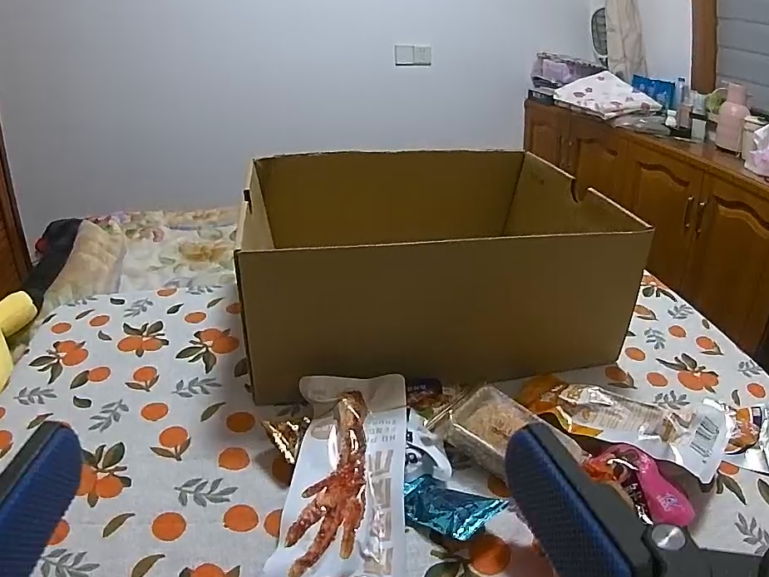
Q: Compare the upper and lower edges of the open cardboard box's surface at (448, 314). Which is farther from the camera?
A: The lower edge
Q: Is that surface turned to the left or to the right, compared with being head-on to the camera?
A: To the right
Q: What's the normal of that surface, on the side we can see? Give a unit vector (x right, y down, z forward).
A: x=0.20, y=0.51, z=-0.84
